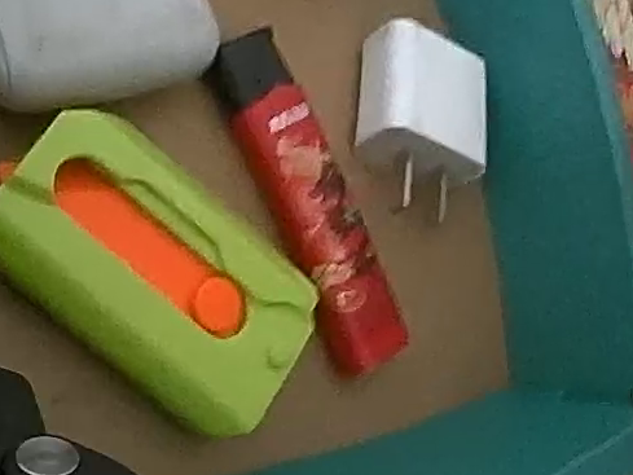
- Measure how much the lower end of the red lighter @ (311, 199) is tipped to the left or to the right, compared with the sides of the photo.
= Right by 25°
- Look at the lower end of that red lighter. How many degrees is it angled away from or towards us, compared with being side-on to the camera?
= Away by 4°
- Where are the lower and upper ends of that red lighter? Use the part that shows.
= (382, 364) and (228, 39)
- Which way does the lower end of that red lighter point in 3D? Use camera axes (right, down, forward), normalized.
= x=0.45, y=0.89, z=0.11
